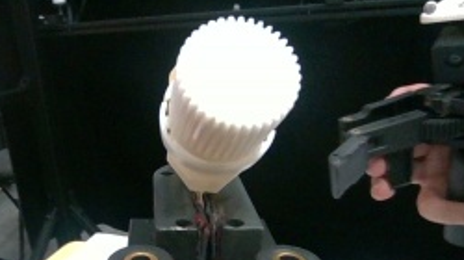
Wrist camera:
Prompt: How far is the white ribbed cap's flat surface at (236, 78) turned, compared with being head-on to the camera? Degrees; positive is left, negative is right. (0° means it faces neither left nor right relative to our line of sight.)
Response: -10

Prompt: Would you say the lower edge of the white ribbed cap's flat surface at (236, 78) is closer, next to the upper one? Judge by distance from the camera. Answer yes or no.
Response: Yes.

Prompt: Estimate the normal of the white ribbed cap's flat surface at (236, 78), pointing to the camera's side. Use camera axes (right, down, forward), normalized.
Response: (0.16, -0.27, -0.95)

